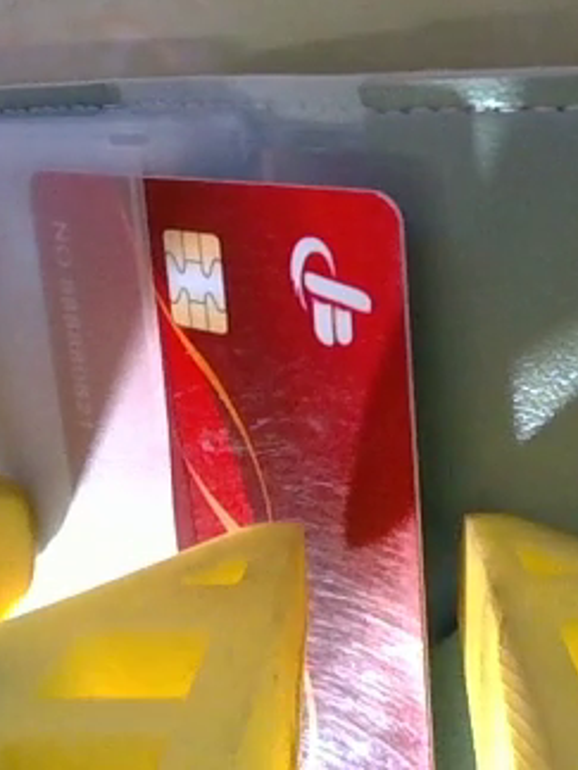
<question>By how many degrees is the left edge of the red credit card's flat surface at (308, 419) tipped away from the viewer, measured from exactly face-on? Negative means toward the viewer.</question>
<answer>39</answer>
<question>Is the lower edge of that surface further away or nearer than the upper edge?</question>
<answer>Further away</answer>
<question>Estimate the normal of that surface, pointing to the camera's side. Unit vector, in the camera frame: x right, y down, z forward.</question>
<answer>[-0.60, 0.37, -0.71]</answer>
